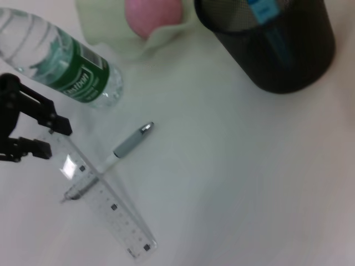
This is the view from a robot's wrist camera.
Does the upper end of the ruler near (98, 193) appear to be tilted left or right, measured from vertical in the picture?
left
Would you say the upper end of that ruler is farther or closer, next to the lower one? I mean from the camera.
farther
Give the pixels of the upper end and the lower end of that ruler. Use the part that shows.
(47, 131) and (148, 256)
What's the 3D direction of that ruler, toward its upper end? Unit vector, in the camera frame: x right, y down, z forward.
(-0.63, -0.51, 0.58)
